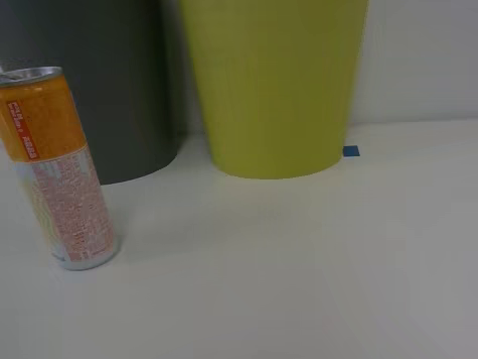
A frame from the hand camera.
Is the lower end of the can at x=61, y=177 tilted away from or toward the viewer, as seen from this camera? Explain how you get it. Ends: lower x=89, y=267; upper x=26, y=68
Axis, upper to lower (right, down, forward): (0.02, 0.93, 0.36)
Result: Away from the viewer
